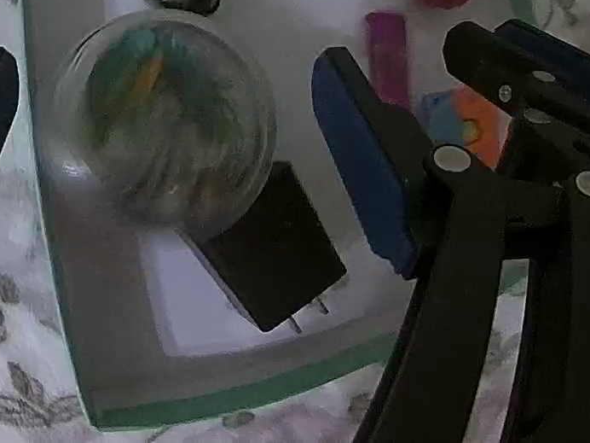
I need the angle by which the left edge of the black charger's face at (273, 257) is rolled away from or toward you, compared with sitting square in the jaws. toward me by 12°
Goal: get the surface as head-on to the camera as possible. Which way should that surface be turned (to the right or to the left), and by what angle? turn it to the left by 25°
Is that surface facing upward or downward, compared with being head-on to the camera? downward
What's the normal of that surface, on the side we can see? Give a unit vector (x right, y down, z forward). (0.45, 0.17, -0.88)
